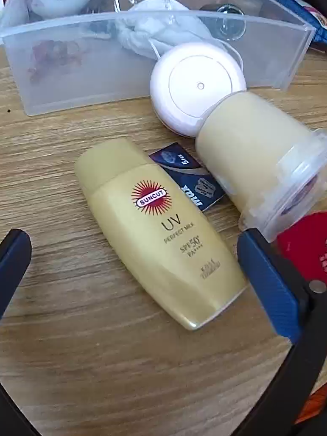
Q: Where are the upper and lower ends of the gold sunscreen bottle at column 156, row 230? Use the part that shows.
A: column 95, row 144 and column 218, row 314
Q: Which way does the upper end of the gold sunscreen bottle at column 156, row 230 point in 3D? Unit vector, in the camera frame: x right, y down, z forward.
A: [-0.57, -0.77, 0.28]
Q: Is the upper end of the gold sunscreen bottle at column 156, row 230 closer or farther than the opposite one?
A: Farther.
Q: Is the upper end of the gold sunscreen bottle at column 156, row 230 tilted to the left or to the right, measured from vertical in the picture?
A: To the left.
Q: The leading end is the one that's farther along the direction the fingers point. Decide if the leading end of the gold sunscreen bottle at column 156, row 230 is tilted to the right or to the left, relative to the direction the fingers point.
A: To the left.
